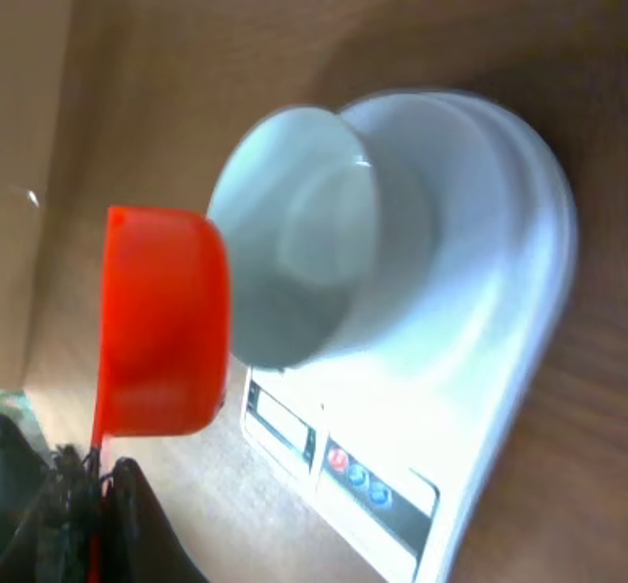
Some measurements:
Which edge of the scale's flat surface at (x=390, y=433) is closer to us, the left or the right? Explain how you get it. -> Normal (right, down, forward): x=-0.76, y=0.05, z=-0.65
Result: Right
